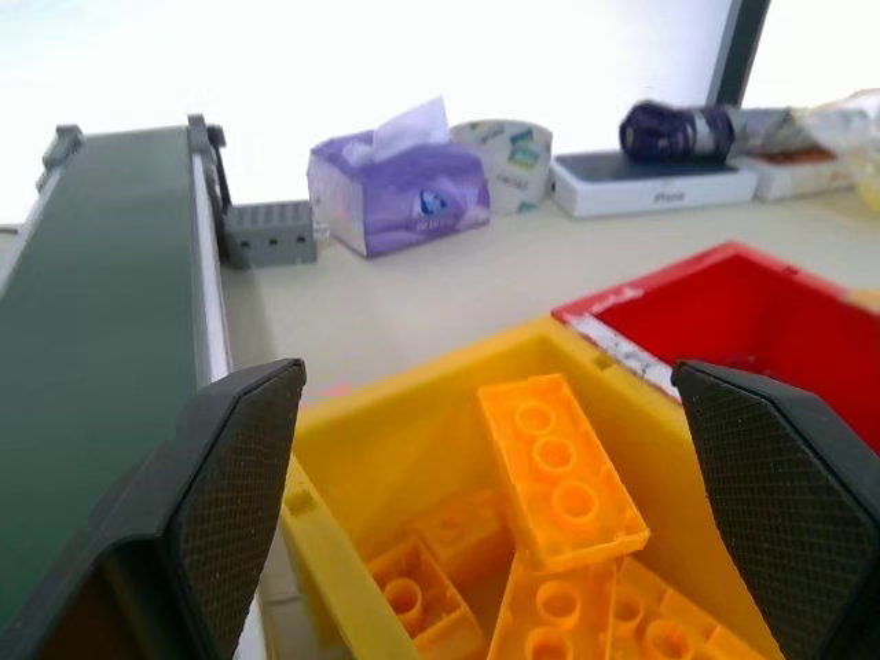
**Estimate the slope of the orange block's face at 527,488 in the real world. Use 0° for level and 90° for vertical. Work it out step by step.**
Normal (right, down, forward): (-0.02, -0.77, -0.64)
Up: (-0.02, -0.83, -0.56)
Result: 6 deg.

